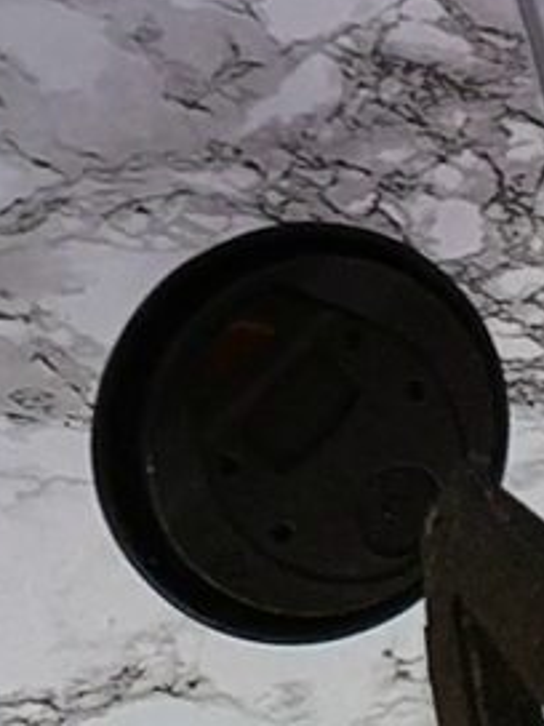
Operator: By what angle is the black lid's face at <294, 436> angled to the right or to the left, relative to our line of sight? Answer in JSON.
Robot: {"direction": "right", "degrees": 16}
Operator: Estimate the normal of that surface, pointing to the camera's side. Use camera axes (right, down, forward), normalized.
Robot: (0.25, -0.02, -0.97)
